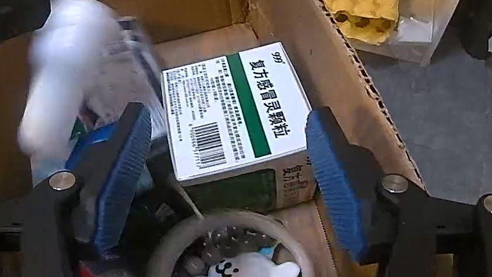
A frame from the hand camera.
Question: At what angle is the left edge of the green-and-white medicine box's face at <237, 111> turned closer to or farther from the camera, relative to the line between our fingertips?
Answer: Farther from the camera by 8 degrees

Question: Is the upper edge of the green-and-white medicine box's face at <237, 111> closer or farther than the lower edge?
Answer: Farther

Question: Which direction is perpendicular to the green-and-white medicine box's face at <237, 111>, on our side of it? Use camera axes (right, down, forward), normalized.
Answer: (-0.09, -0.47, -0.88)

